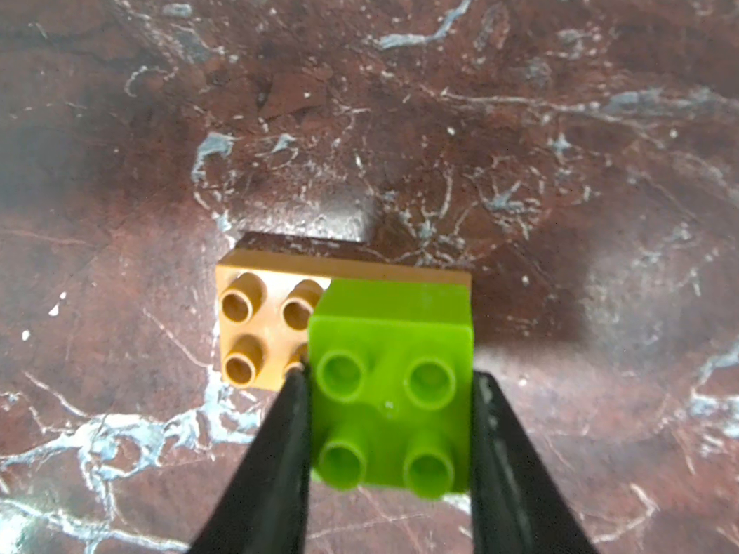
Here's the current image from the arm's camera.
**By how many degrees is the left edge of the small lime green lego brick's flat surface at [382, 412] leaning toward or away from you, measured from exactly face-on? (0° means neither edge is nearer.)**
7° away from me

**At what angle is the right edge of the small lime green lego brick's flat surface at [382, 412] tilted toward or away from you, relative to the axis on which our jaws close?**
5° toward me

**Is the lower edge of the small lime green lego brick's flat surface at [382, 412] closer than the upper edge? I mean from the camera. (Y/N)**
N

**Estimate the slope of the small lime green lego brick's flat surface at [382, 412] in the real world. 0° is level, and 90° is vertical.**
13°

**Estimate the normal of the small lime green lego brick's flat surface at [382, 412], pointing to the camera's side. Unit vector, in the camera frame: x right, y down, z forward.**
(-0.13, 0.27, -0.95)

